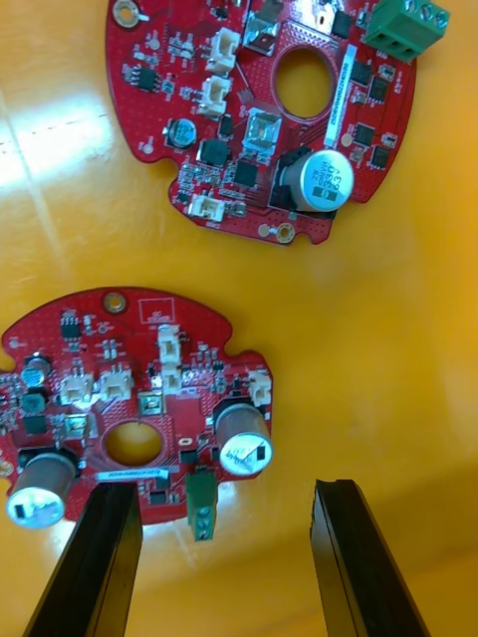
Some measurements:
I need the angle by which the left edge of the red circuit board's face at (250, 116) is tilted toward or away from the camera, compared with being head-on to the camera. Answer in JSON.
{"direction": "toward", "degrees": 20}
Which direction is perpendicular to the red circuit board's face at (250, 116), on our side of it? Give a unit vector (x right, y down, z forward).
x=0.31, y=0.26, z=-0.92
